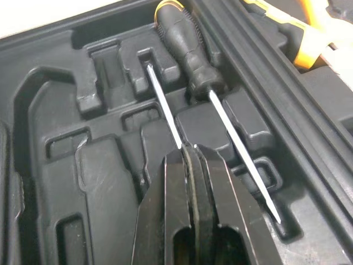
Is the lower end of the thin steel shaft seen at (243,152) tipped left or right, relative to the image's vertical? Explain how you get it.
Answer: Ends: lower (280,222); upper (210,91)
Result: Right
